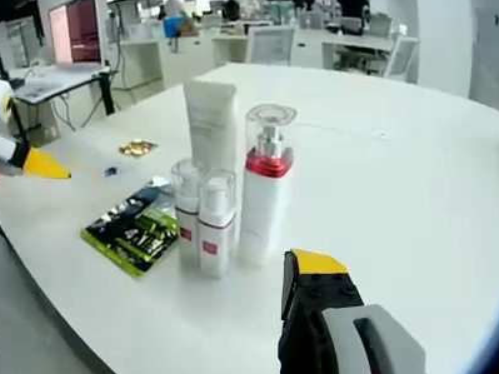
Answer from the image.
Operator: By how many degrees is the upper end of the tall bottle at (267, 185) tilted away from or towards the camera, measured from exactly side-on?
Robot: towards the camera by 34 deg
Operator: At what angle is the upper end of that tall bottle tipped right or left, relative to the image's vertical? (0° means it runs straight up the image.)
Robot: right by 5 deg
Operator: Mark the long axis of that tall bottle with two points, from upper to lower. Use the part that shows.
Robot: (269, 105) and (256, 264)
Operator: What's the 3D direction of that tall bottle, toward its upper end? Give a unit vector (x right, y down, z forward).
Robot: [0.03, -0.85, -0.52]
